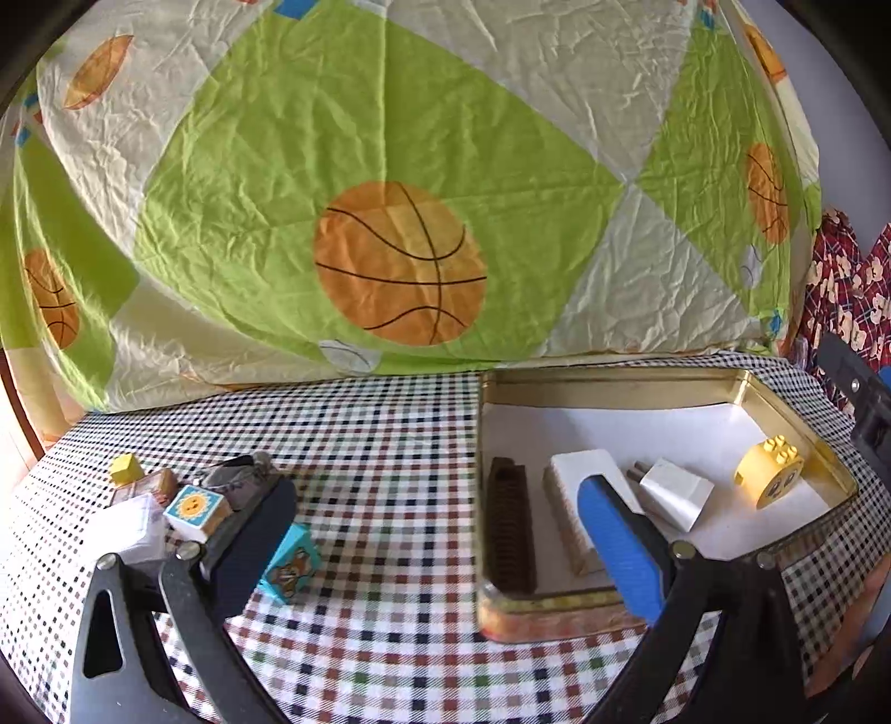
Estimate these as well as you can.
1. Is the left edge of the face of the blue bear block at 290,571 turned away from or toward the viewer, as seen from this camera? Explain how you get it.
Normal (right, down, forward): (0.91, 0.11, -0.40)
Result: Toward
